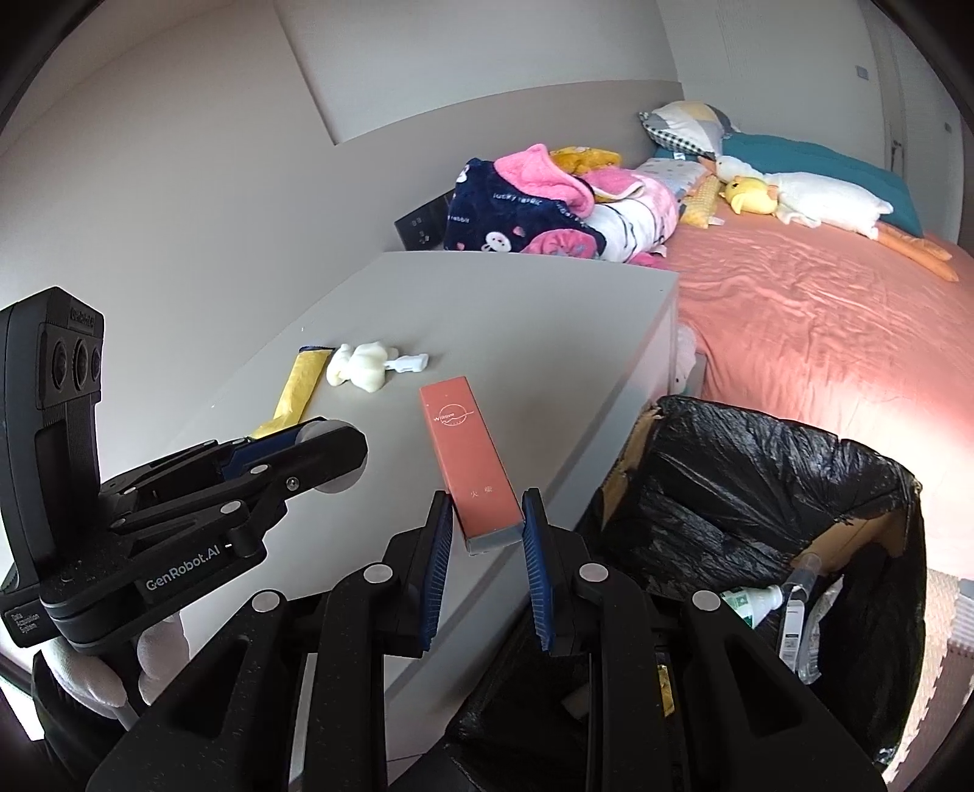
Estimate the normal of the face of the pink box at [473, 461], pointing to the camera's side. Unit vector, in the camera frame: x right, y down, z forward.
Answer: x=-0.08, y=-0.63, z=-0.77
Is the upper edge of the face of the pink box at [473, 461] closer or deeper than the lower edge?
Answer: deeper
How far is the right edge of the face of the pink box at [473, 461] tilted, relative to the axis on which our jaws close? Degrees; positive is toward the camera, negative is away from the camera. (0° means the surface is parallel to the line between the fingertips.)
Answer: 5
